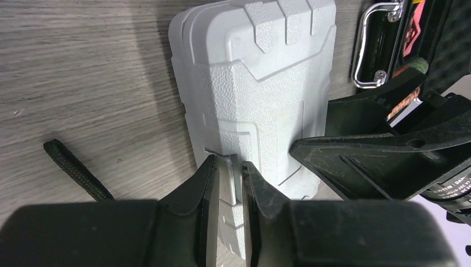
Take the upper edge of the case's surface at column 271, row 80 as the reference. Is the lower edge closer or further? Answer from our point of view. Further.
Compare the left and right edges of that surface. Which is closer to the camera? The left edge.
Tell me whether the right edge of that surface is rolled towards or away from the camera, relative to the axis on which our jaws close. Away from the camera.
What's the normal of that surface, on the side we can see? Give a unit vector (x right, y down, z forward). x=0.67, y=0.33, z=-0.67
